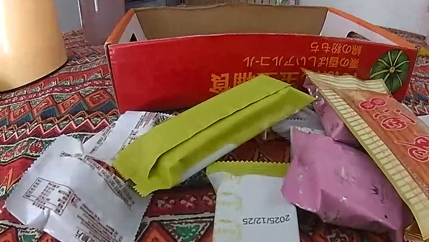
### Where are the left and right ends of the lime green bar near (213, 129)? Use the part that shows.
(123, 183) and (305, 80)

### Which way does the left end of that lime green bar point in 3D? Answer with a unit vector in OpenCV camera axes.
(-0.81, 0.45, -0.37)

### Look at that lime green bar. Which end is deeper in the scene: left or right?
The right end.

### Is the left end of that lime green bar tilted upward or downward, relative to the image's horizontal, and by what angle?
29 deg downward.

